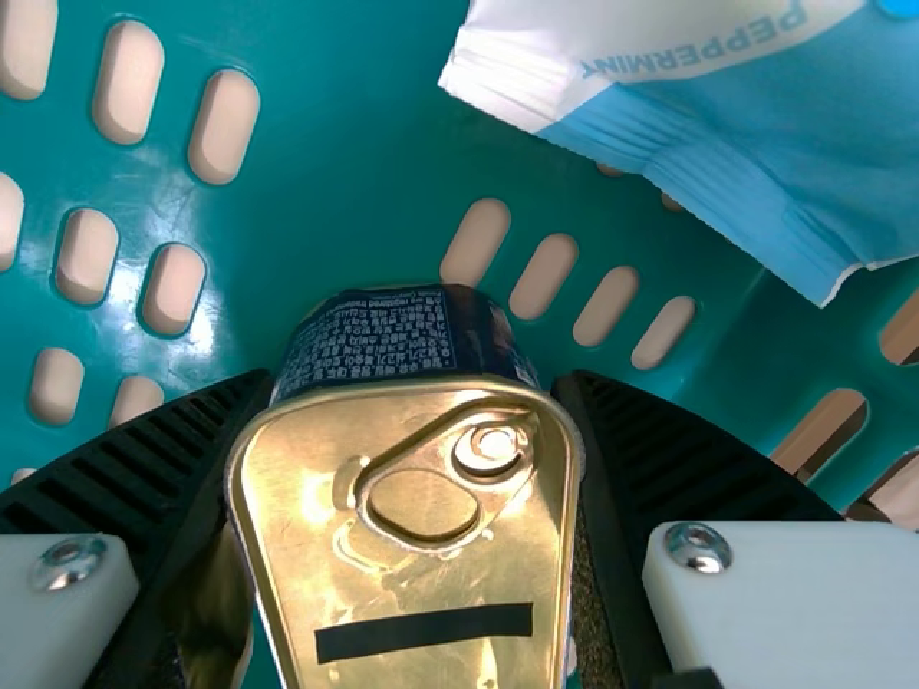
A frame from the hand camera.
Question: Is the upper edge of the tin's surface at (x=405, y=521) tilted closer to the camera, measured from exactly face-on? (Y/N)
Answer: Y

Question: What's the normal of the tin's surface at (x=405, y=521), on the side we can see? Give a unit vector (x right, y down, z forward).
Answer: [0.09, 0.37, -0.92]

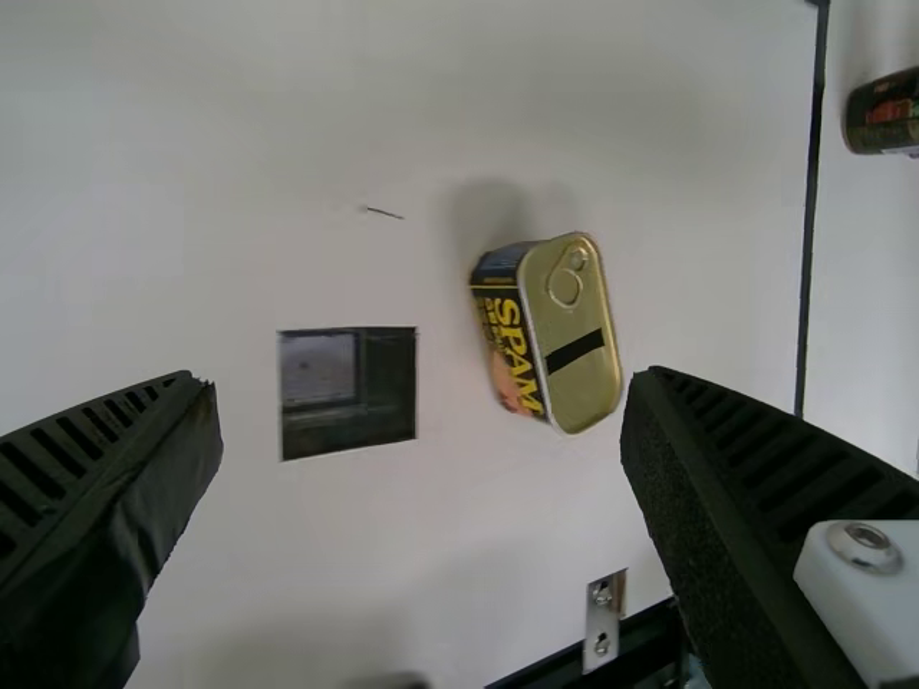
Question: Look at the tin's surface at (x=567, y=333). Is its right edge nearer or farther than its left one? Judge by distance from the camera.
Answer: farther

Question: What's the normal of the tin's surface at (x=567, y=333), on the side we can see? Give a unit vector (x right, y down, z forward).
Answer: [0.43, 0.12, -0.89]

